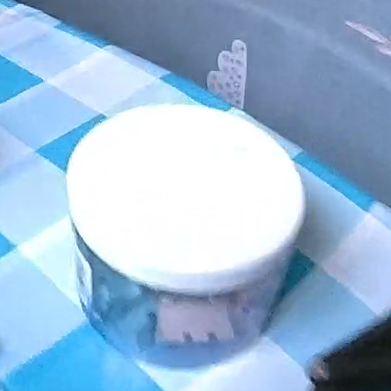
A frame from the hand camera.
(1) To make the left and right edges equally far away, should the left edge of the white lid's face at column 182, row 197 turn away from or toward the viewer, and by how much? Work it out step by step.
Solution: Normal (right, down, forward): (0.10, -0.71, -0.70)
Result: Turn it 7 degrees away from the viewer.
